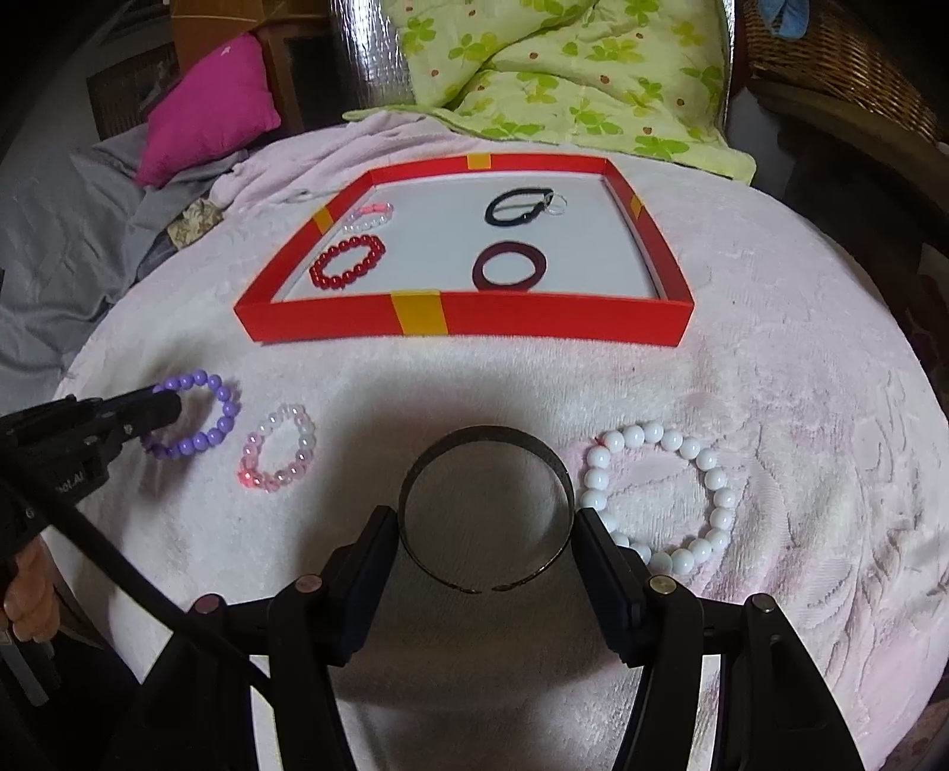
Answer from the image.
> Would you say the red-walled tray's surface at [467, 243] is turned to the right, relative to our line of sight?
No.
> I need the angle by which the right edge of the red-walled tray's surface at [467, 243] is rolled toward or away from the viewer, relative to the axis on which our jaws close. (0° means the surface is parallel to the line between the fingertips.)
5 degrees toward the viewer.
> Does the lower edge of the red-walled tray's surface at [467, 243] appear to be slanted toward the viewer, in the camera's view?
Yes.
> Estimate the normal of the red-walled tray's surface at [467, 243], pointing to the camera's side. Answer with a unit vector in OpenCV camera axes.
[-0.09, -0.63, -0.77]
